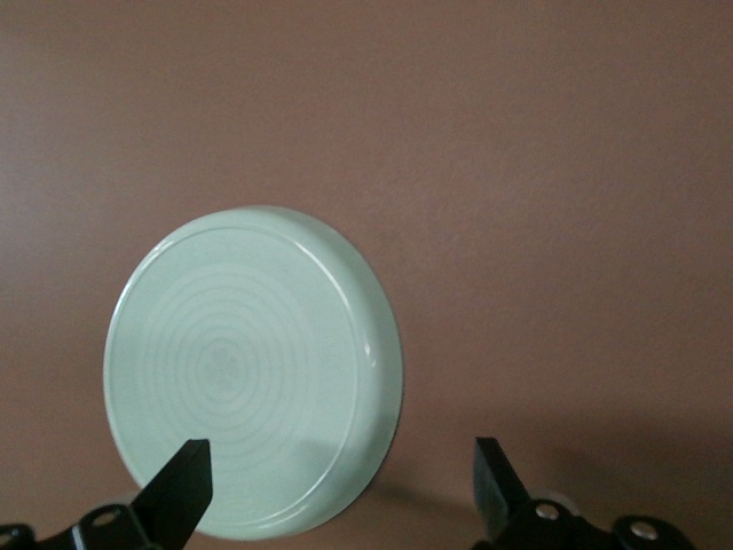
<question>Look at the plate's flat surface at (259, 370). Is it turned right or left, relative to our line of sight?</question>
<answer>left</answer>
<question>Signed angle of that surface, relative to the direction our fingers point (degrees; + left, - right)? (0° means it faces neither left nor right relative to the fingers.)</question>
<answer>21</answer>
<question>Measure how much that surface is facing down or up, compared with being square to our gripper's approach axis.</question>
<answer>up by 10 degrees</answer>
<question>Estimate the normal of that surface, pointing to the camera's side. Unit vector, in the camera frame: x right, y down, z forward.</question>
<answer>x=-0.36, y=-0.08, z=-0.93</answer>
